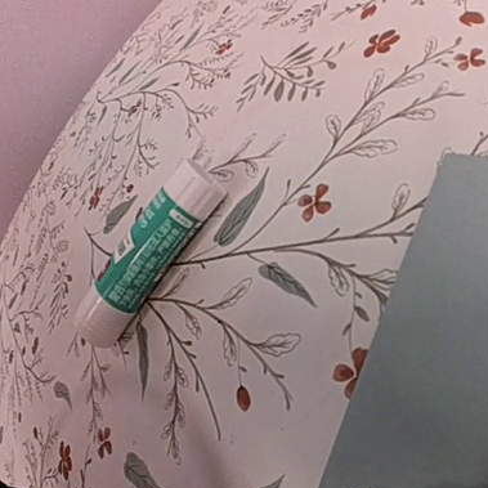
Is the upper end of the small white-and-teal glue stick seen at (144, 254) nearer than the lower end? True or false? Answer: True.
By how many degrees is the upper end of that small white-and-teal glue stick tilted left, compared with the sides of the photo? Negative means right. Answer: -38
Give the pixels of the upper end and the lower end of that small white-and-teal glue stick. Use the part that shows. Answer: (210, 176) and (84, 338)
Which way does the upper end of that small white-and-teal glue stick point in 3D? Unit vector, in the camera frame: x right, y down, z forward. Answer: [0.67, -0.72, -0.18]
